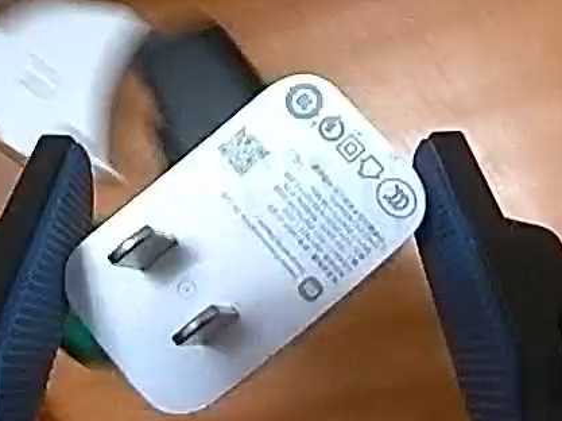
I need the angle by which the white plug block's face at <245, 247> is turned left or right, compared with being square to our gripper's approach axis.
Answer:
2 degrees left.
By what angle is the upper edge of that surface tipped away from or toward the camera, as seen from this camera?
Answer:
3 degrees toward the camera.
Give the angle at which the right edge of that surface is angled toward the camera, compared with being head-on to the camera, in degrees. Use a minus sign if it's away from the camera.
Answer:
2
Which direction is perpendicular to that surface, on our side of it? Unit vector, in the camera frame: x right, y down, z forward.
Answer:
x=0.00, y=0.00, z=-1.00
